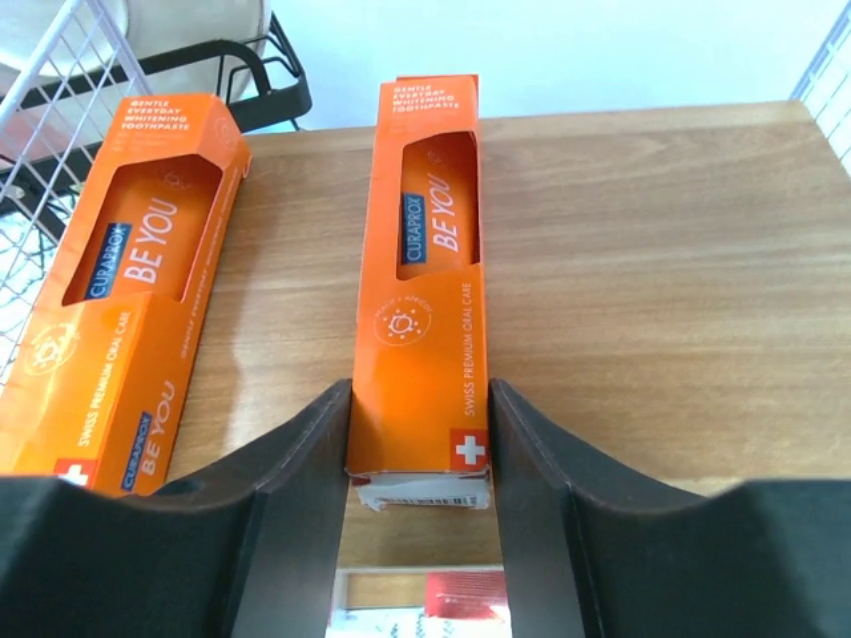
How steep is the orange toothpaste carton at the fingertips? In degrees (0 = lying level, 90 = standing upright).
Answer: 3 degrees
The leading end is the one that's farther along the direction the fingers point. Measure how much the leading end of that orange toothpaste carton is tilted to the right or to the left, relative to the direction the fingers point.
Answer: 0 degrees
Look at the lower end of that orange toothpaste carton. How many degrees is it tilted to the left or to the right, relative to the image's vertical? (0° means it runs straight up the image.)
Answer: To the left by 1 degree
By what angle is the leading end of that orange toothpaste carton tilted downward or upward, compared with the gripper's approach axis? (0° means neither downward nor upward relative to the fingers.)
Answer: Upward by 6 degrees
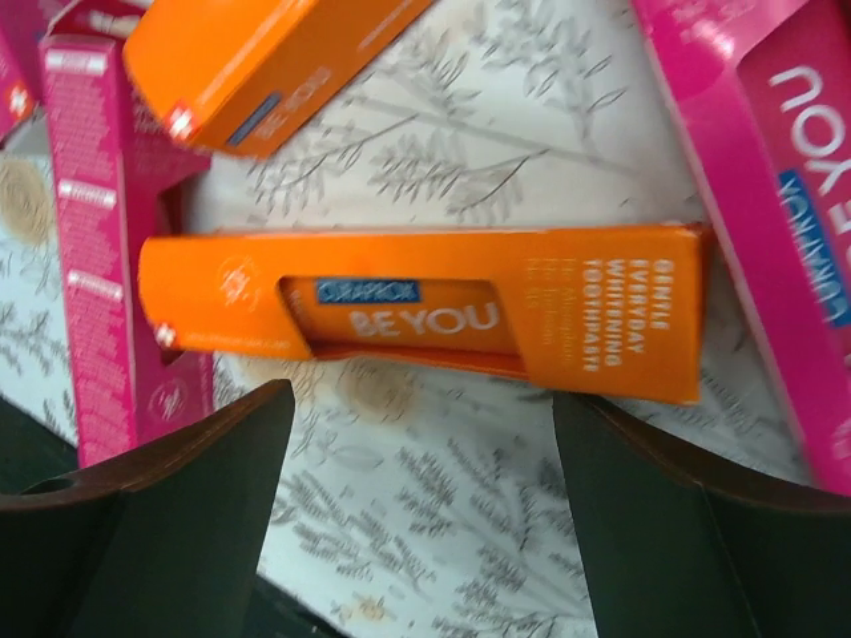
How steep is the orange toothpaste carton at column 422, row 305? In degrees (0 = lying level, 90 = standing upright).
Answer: 1 degree
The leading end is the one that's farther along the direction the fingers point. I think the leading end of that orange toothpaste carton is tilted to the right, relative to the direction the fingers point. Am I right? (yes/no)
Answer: No
